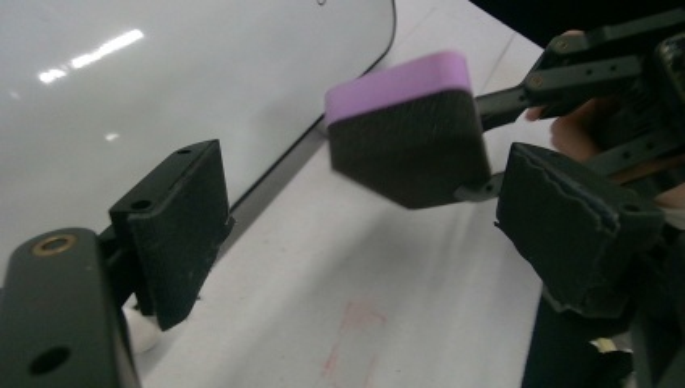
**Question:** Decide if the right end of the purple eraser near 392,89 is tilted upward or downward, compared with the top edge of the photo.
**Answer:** Up.

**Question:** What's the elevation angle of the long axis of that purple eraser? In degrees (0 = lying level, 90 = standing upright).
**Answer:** 41°.

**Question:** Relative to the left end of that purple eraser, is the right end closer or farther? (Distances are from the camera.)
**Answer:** Closer.

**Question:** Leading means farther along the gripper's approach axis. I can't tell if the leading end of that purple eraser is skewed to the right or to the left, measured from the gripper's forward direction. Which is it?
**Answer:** Left.

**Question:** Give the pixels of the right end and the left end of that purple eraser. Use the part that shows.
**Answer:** 467,66 and 323,110

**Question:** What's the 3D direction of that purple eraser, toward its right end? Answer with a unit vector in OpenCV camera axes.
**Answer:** [0.92, -0.19, -0.35]

